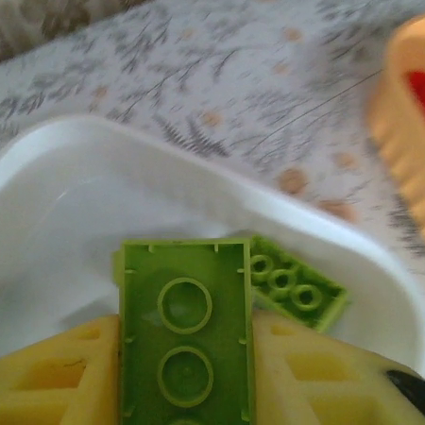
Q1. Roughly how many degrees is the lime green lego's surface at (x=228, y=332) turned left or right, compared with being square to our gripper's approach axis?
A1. 6° left

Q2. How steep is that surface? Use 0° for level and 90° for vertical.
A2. 8°

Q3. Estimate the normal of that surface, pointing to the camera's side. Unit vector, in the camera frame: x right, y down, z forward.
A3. (-0.01, -0.25, -0.97)

